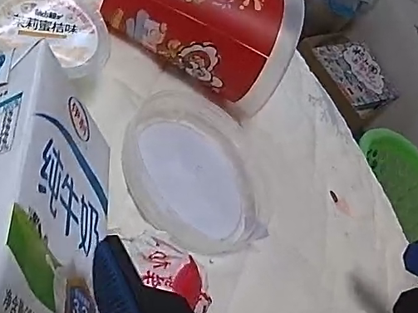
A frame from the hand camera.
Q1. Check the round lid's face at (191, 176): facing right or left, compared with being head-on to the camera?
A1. right

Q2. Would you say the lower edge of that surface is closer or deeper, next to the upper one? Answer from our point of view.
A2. closer

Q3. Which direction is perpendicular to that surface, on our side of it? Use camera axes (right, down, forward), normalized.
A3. (0.60, -0.54, -0.59)

